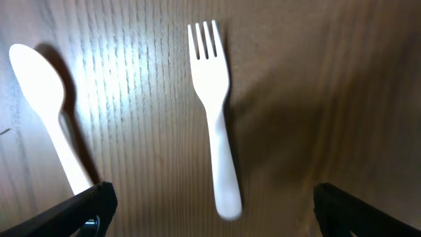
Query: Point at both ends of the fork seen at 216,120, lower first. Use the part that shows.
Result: 229,220 and 203,21
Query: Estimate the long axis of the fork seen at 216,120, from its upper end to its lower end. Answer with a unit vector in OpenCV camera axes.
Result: x=0.13, y=0.95, z=0.29
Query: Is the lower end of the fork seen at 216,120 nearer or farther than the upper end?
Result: farther
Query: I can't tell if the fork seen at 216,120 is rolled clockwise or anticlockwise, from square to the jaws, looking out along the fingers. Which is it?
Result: anticlockwise
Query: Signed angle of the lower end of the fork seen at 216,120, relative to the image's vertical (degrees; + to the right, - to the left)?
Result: 7
